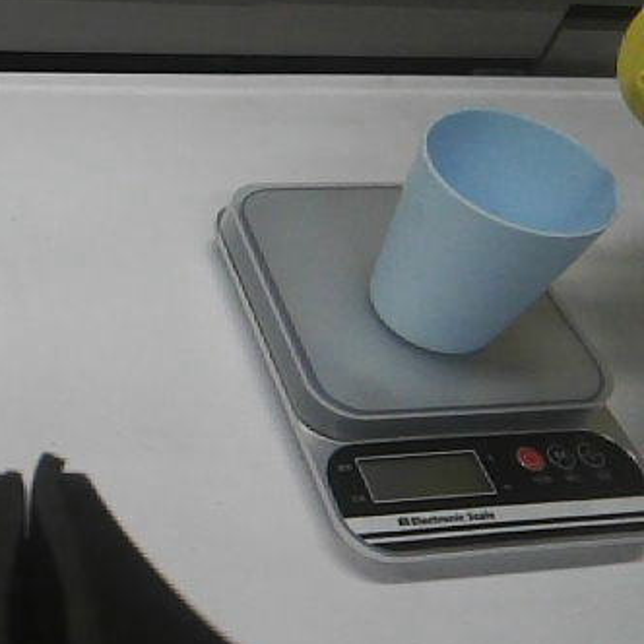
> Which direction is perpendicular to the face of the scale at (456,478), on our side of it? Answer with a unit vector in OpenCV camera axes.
(0.36, -0.59, -0.72)
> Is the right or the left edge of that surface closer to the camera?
Left
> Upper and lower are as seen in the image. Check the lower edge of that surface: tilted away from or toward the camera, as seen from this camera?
Toward
